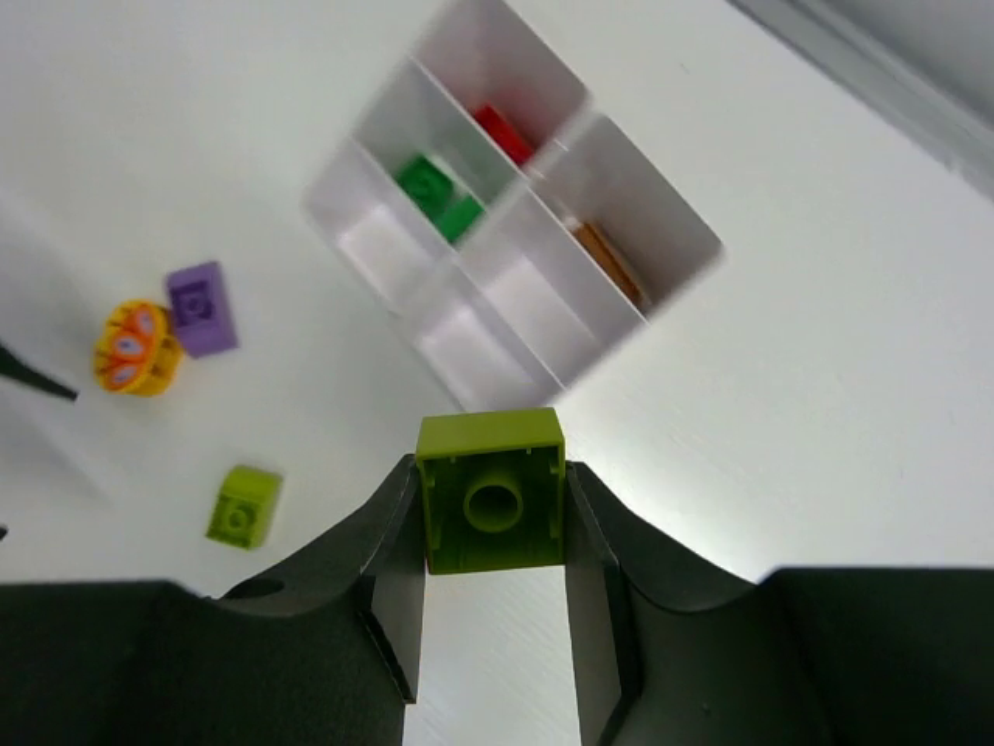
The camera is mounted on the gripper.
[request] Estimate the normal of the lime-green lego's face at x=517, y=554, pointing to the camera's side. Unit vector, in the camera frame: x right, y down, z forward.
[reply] [0.04, 0.22, -0.97]
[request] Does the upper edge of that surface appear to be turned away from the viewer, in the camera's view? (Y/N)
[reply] N
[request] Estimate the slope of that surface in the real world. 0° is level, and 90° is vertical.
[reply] 20 degrees
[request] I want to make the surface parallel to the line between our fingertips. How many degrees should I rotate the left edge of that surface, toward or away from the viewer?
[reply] turn it away from the viewer by 3 degrees
